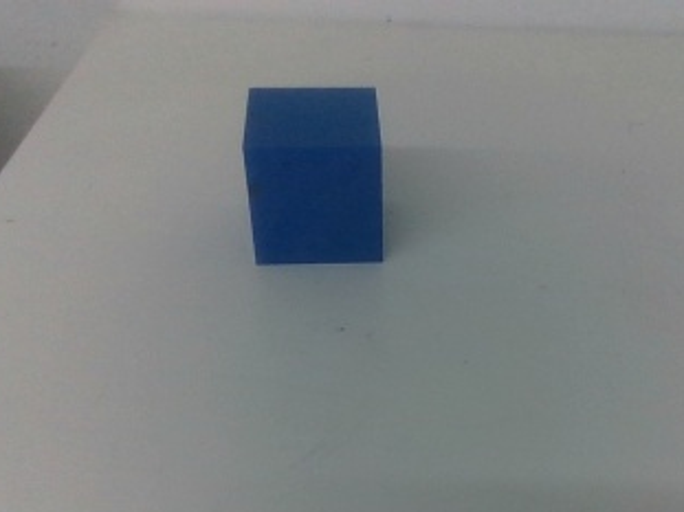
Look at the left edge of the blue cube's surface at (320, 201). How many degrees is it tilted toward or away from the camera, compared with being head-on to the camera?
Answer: 3 degrees away from the camera
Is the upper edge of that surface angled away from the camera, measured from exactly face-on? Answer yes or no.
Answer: No
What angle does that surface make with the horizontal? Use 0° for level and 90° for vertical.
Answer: 89 degrees
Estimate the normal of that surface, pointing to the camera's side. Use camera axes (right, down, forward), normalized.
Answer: x=-0.02, y=0.55, z=-0.84
